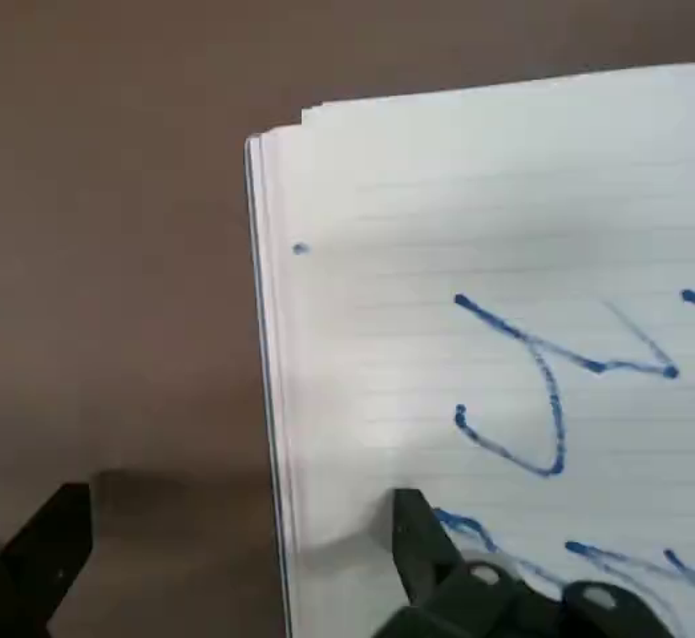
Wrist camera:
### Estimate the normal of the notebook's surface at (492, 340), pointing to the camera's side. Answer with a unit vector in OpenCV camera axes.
(0.04, 0.04, -1.00)

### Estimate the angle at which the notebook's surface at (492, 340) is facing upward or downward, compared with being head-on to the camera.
down by 5 degrees

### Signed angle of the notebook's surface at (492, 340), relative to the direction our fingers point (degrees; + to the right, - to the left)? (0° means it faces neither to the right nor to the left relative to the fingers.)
-5

